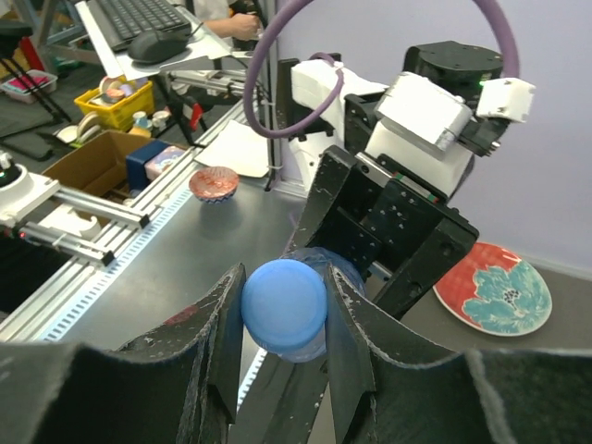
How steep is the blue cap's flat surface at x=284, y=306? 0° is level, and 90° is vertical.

18 deg

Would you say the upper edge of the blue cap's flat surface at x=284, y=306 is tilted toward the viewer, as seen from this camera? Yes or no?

no

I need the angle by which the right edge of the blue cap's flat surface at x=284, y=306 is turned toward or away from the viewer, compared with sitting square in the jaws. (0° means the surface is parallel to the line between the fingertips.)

0 deg

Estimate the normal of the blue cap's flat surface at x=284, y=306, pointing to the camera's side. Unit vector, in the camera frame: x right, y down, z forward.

x=0.01, y=-0.45, z=-0.89

